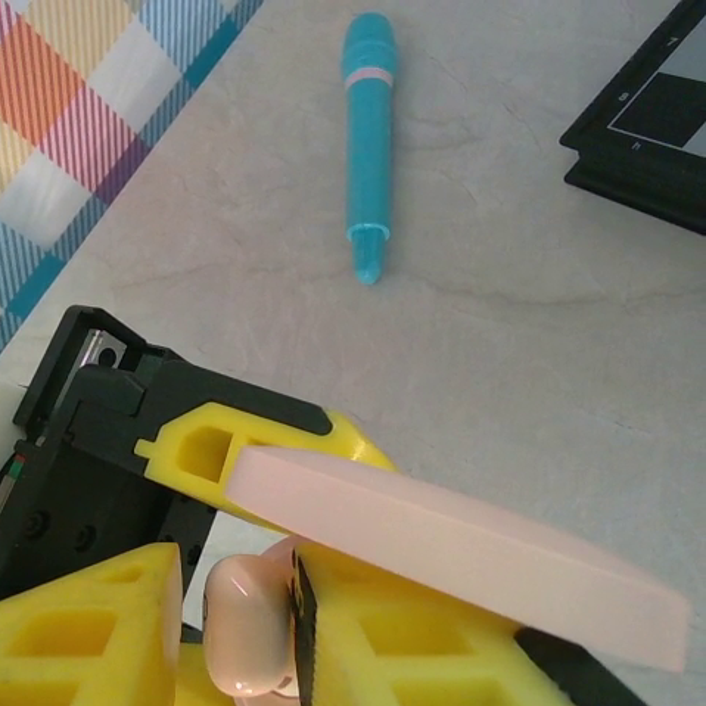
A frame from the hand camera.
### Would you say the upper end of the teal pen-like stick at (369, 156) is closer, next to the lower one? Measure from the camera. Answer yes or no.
no

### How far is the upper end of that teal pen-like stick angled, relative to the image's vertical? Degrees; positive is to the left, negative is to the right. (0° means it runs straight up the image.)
0

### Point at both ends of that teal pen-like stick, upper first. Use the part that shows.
(367, 12) and (370, 283)

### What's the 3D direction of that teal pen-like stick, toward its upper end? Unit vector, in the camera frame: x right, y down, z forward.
(0.00, -0.95, 0.31)

